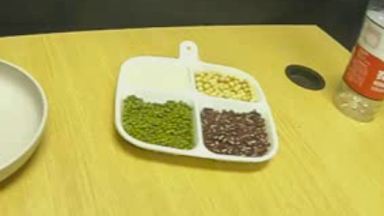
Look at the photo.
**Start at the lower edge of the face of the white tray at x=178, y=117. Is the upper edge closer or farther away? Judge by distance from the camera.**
farther away

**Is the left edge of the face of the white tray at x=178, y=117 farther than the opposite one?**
no

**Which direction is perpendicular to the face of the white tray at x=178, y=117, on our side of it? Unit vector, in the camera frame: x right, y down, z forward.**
[0.21, -0.76, -0.62]

